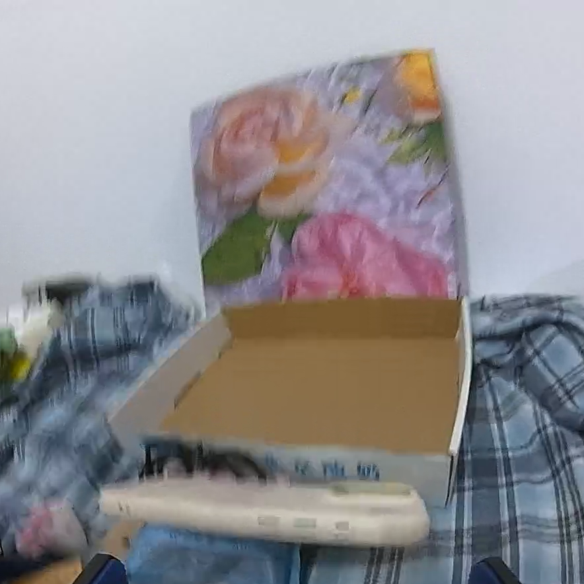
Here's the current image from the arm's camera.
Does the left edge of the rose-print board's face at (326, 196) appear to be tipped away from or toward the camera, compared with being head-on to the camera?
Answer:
away from the camera
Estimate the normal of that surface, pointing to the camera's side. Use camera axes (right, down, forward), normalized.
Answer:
[-0.47, 0.06, -0.88]
